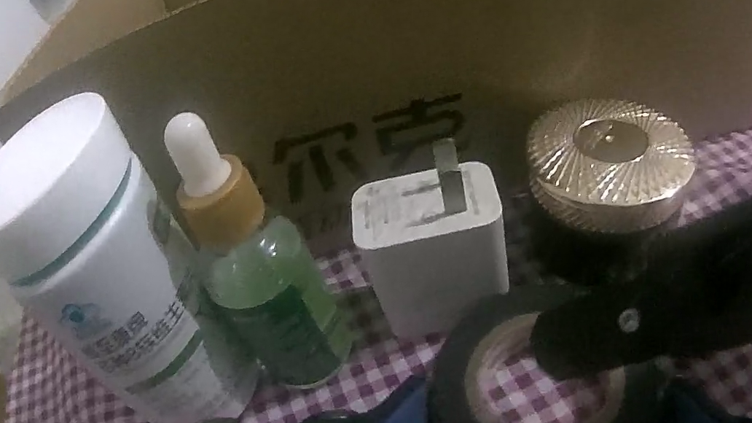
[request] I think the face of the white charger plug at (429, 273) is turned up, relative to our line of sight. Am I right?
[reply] no
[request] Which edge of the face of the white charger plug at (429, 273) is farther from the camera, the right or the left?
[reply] the right edge
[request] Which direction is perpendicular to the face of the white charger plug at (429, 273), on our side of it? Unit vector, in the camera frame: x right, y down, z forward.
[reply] x=0.10, y=0.67, z=-0.73
